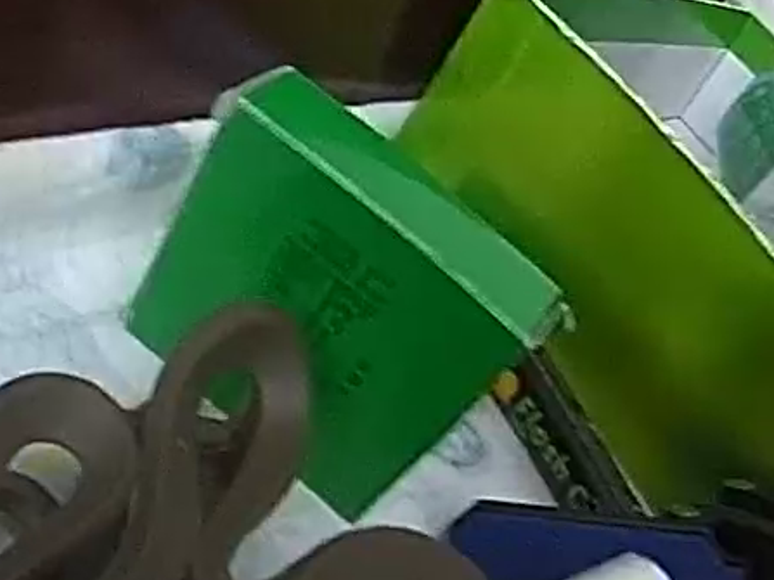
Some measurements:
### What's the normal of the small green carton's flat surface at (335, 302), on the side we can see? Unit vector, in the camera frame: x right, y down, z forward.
x=-0.36, y=0.42, z=-0.83

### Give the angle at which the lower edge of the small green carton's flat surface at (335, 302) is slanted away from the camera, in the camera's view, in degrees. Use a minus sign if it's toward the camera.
28

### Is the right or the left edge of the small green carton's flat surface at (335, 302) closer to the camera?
Right

